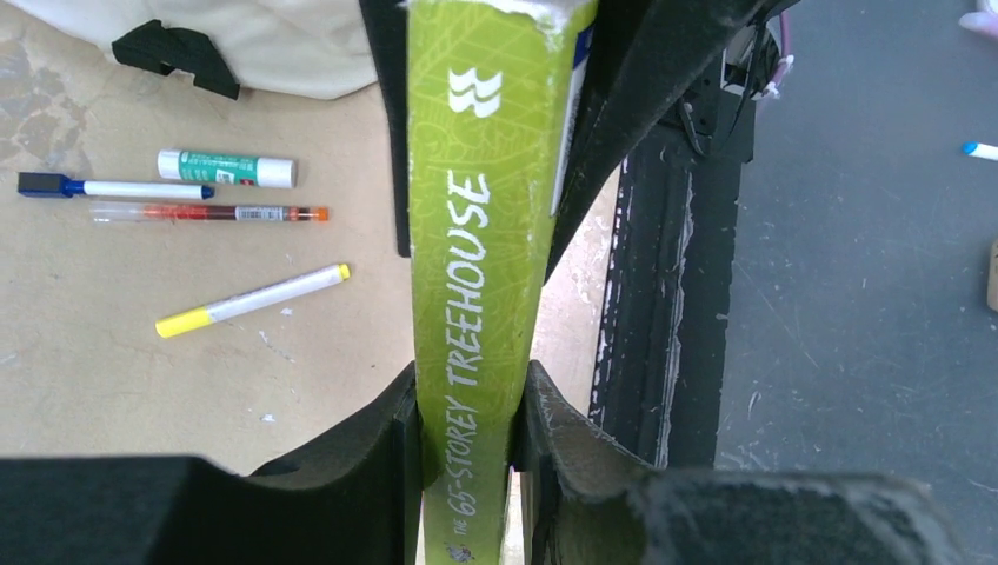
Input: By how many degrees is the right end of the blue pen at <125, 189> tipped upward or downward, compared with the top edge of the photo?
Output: downward by 2 degrees
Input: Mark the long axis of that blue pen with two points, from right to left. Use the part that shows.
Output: <213, 193> and <17, 184>
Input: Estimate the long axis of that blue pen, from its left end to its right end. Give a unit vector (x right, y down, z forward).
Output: (0.97, 0.00, 0.25)
